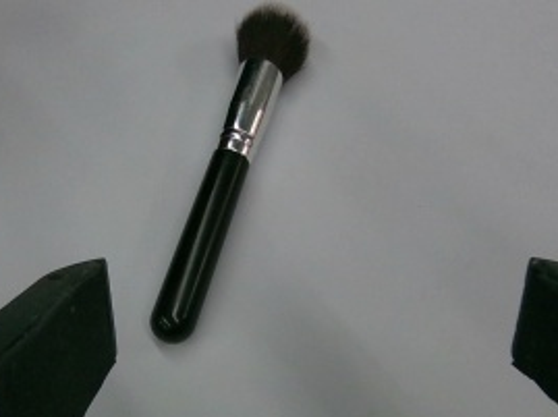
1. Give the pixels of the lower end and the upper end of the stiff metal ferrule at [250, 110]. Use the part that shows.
[234, 155] and [266, 62]
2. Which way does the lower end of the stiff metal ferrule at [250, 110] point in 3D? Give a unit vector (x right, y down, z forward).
(-0.23, 0.85, -0.47)
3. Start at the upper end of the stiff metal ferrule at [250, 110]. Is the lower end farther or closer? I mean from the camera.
Closer
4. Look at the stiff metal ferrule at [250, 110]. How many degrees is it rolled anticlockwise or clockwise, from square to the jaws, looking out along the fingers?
18° clockwise
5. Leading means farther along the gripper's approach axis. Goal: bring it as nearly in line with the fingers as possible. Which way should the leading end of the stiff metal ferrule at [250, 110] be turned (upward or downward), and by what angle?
Turn it 49° down
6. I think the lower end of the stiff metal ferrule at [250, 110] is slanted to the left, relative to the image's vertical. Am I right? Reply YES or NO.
YES
